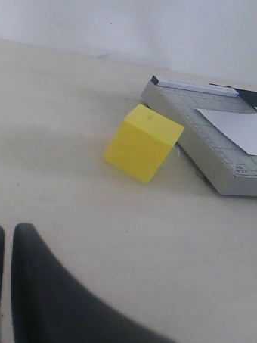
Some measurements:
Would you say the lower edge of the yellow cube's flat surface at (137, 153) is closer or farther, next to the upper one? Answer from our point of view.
farther
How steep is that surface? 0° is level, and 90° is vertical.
89°
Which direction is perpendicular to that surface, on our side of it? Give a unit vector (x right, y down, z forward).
[-0.28, 0.47, -0.84]
